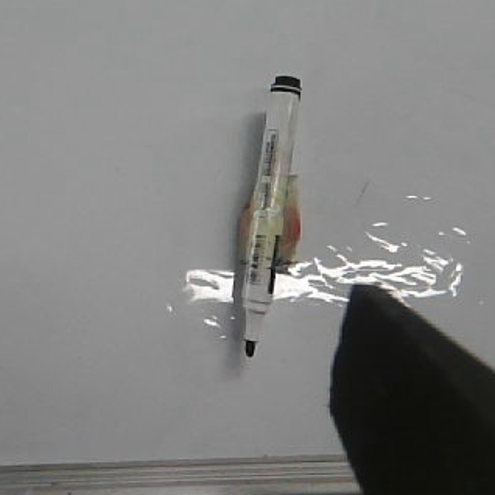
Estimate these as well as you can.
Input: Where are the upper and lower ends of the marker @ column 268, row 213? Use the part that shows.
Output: column 288, row 76 and column 247, row 356
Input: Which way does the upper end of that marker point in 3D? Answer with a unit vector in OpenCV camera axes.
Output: [0.16, -0.99, 0.01]
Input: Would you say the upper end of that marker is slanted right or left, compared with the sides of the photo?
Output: right
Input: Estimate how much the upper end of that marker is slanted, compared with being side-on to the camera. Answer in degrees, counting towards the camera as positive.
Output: -3
